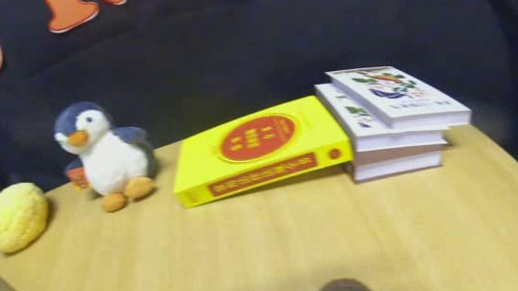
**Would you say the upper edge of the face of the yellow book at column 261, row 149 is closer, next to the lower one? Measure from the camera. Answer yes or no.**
No.

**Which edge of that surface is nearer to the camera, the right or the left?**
The right edge.

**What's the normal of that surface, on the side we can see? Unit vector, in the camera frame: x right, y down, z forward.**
(-0.36, -0.78, -0.52)

